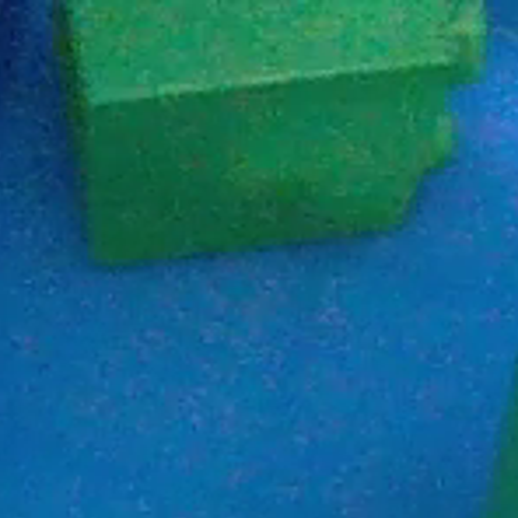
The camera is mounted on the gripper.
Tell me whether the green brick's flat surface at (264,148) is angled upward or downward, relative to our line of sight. Down
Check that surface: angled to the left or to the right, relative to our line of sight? Right
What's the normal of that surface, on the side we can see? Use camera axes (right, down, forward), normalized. [0.18, 0.86, -0.48]
